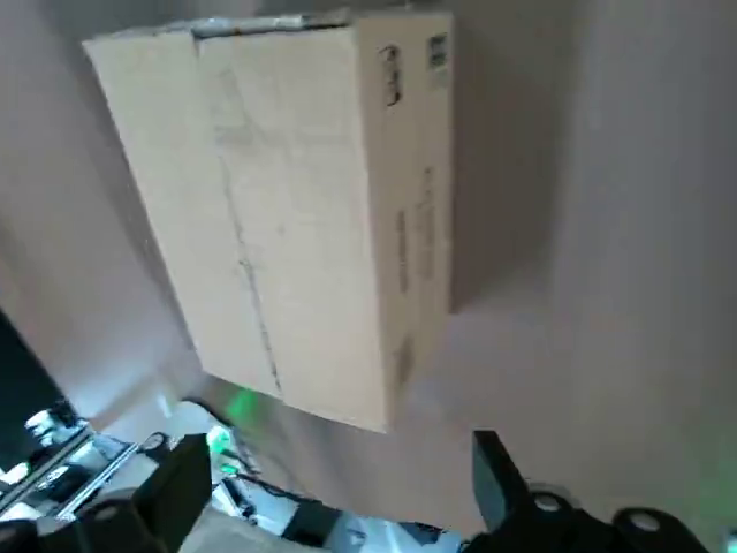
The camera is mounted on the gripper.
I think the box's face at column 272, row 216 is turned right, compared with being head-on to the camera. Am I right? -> nope
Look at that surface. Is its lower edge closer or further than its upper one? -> further
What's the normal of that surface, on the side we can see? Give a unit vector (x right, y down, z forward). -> (-0.43, 0.49, -0.76)
